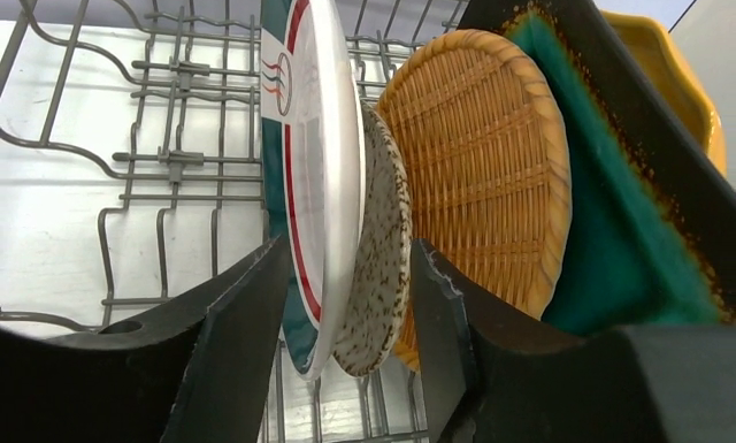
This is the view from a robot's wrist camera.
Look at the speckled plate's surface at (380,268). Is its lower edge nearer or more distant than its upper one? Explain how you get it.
Normal (right, down, forward): [-0.91, -0.14, -0.39]
Result: Nearer

